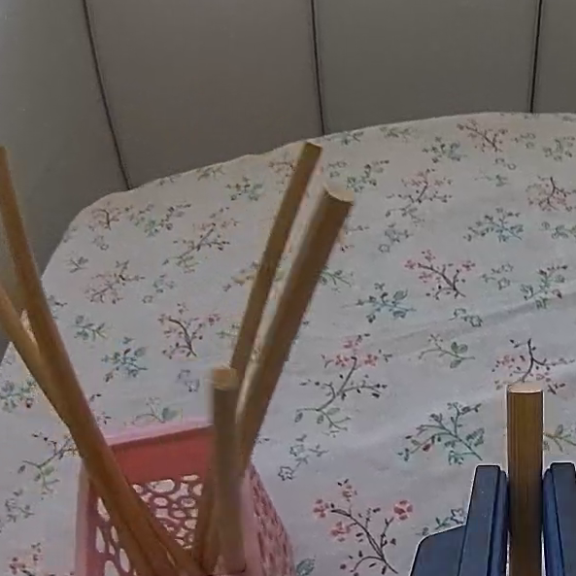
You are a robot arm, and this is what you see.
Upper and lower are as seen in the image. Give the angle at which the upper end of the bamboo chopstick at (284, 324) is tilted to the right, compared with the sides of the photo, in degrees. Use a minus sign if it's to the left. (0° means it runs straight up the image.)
21
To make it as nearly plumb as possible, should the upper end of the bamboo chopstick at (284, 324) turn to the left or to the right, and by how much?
Turn it 28° left
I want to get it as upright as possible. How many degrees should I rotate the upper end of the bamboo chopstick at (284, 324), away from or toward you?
Turn it 6° away from me
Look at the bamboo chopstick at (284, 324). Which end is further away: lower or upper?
Lower
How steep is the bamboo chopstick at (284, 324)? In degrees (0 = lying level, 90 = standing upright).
62°
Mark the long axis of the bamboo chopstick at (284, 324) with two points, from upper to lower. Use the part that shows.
(338, 194) and (238, 456)
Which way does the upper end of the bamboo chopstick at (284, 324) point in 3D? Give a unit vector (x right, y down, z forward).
[0.29, -0.75, -0.60]
